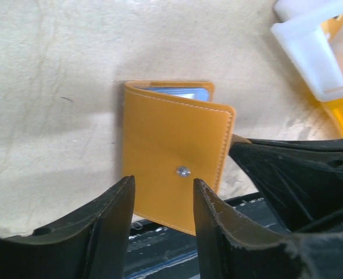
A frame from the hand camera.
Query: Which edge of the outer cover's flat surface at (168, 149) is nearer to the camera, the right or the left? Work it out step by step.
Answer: Normal (right, down, forward): x=-0.34, y=0.30, z=-0.89
Result: Right
